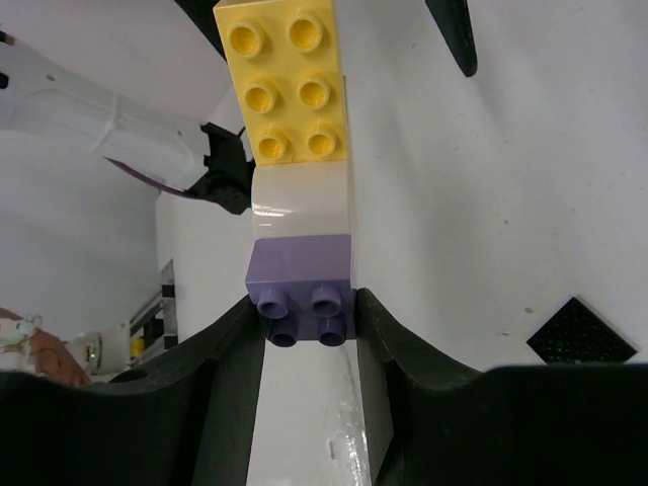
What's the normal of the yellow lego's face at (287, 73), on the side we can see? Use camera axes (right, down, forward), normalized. [-0.03, 0.64, -0.77]
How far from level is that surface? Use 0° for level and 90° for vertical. 65°
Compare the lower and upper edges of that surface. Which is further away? the lower edge
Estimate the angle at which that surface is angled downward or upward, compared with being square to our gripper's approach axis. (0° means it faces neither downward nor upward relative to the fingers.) upward by 10°
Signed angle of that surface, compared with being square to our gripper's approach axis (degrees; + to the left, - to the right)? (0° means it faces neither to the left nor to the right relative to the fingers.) 2
